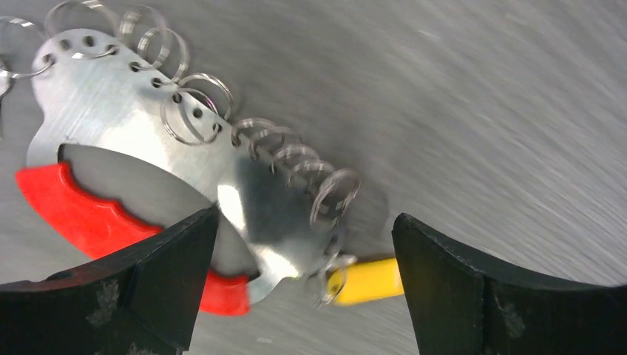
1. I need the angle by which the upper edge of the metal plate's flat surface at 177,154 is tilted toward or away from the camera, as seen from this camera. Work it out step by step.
Normal (right, down, forward): [0.13, 0.21, -0.97]
Result: toward by 9°
